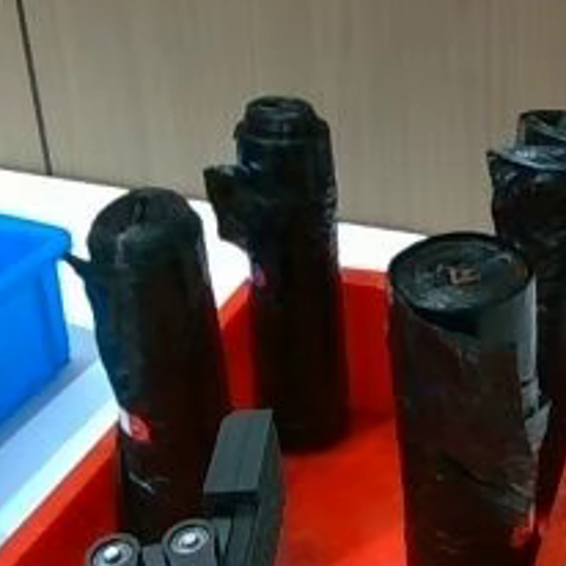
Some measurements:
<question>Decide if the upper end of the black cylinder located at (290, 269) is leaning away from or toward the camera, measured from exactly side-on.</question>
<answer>Toward the camera.</answer>
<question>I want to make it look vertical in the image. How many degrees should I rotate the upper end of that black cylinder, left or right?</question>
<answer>Turn it 7° right.</answer>
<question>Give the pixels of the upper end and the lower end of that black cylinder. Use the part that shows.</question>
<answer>(269, 97) and (312, 449)</answer>
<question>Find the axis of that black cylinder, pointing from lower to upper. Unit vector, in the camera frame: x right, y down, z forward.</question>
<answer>(-0.12, -0.85, -0.51)</answer>
